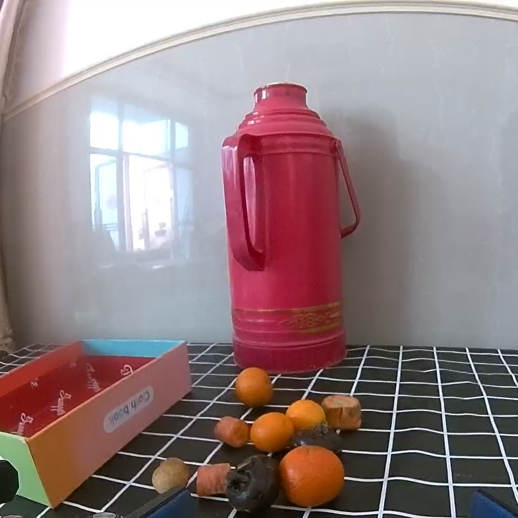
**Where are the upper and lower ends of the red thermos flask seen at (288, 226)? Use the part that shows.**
(288, 83) and (291, 372)

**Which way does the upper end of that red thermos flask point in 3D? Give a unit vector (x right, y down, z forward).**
[-0.04, -1.00, -0.06]

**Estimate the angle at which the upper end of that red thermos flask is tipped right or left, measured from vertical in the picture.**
1° left

